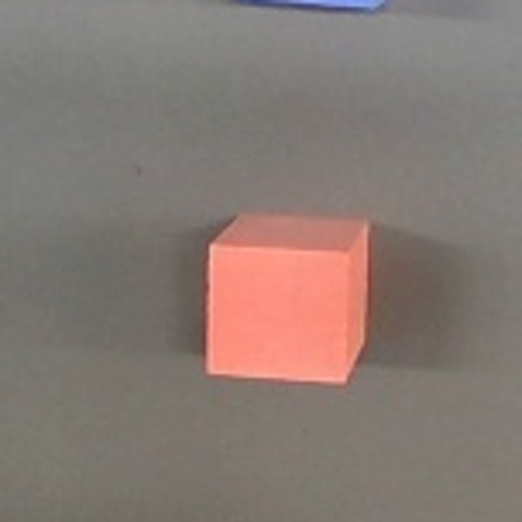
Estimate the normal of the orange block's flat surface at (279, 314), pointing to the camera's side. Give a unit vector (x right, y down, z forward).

(-0.23, 0.25, -0.94)

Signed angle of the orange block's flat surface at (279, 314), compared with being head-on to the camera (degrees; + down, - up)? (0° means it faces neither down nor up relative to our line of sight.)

17

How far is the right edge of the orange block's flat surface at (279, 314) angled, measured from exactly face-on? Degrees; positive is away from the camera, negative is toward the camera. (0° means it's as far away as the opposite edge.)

-13

